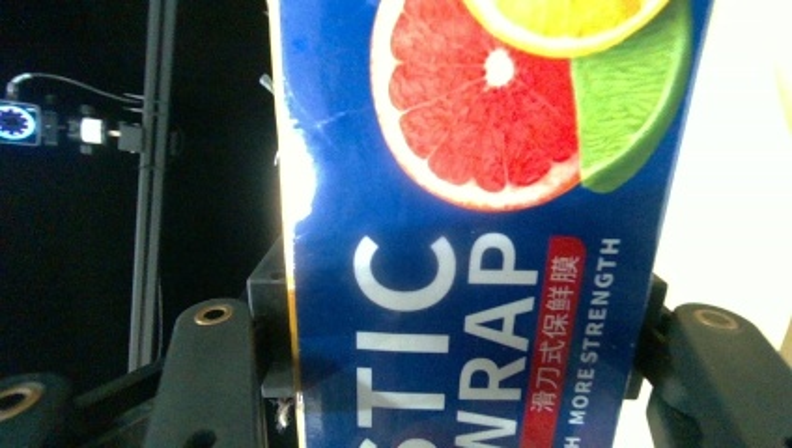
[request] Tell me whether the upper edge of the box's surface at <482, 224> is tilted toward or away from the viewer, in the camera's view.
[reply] toward the viewer
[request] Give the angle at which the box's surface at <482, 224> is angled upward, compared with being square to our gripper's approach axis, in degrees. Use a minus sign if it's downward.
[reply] 0
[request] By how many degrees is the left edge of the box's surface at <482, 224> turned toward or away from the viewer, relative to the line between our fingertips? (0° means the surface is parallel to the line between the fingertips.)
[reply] away from the viewer by 3°
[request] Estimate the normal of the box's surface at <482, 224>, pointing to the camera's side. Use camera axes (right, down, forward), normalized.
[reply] x=-0.04, y=0.30, z=-0.95
